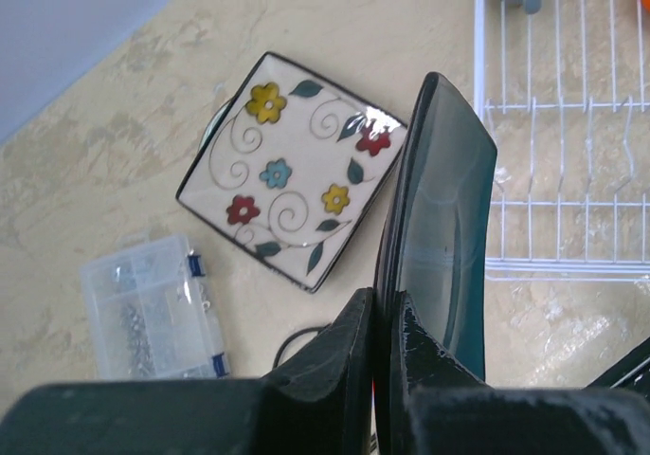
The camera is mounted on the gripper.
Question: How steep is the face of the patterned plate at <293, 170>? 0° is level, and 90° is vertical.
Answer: 4 degrees.

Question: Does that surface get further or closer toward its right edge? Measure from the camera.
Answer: Closer.

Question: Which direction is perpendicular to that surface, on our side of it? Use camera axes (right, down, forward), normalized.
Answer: (-0.35, -0.12, -0.93)

